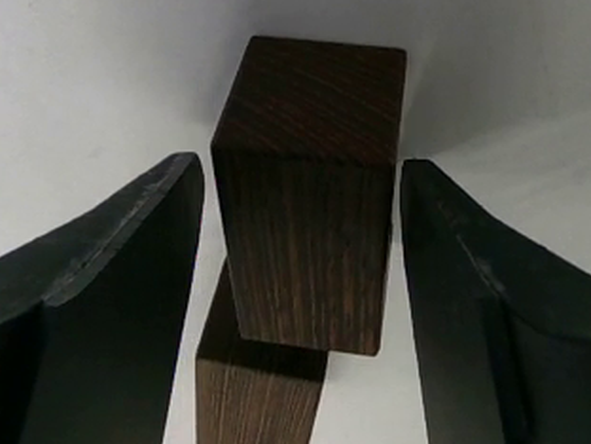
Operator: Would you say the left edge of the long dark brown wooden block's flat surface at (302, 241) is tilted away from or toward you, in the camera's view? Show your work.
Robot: Normal (right, down, forward): (-0.22, 0.77, -0.60)
Result: Away.
